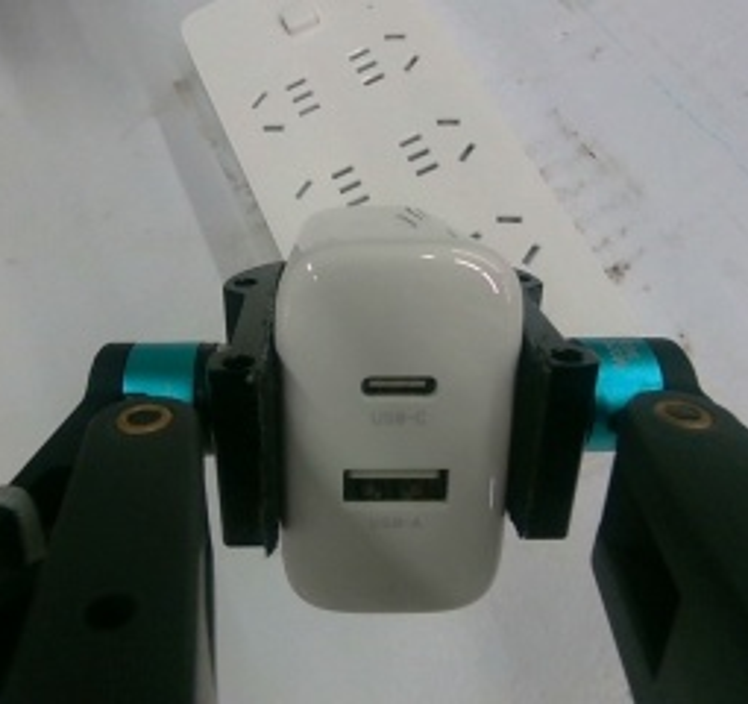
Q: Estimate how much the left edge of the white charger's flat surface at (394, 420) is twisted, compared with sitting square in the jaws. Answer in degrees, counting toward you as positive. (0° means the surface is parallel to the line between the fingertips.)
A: -1
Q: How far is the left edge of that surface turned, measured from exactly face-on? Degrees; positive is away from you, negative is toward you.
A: -5
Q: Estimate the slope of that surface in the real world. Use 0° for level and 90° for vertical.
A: 35 degrees
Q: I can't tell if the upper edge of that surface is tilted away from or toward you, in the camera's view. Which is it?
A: Toward
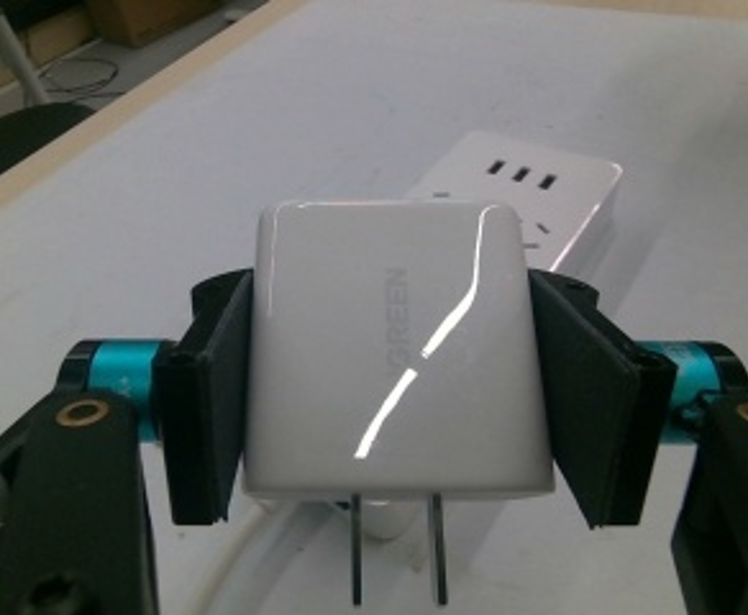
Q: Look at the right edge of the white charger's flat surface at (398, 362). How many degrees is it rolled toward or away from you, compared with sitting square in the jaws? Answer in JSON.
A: {"direction": "none", "degrees": 0}
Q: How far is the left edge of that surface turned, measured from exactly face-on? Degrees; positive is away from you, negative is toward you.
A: -6
